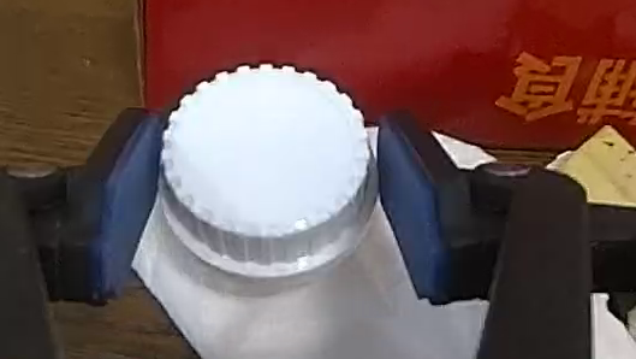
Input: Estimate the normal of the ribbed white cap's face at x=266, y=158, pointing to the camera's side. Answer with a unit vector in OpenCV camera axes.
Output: (-0.04, -0.38, -0.92)
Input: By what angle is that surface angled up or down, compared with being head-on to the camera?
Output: Up by 24 degrees
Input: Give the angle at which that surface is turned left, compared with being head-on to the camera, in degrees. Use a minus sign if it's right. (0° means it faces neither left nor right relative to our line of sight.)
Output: 5
